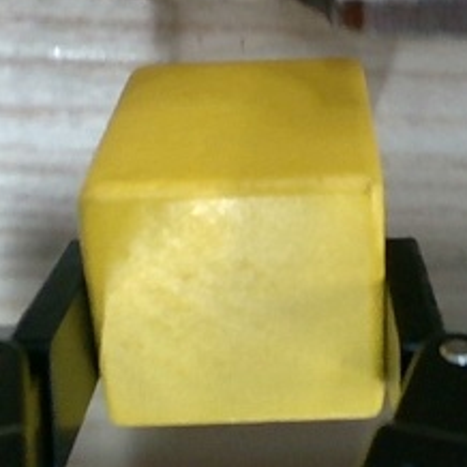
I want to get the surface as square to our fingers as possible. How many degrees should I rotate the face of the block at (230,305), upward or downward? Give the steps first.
Normal (right, down, forward): [-0.08, 0.50, -0.86]
Fingers: [0.06, -0.41, 0.91]
Result: Turn it upward by 6 degrees
